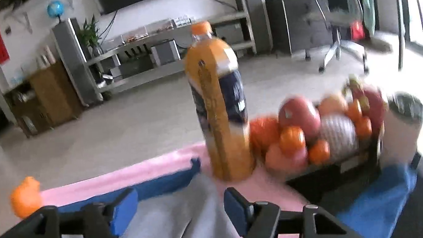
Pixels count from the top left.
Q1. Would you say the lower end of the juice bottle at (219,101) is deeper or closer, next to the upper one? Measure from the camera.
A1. deeper

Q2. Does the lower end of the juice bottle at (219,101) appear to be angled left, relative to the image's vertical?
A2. no

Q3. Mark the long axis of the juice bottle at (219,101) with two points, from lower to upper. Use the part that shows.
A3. (235,180) and (200,22)

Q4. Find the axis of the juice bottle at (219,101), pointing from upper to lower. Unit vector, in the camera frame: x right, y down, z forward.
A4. x=0.20, y=0.87, z=0.44

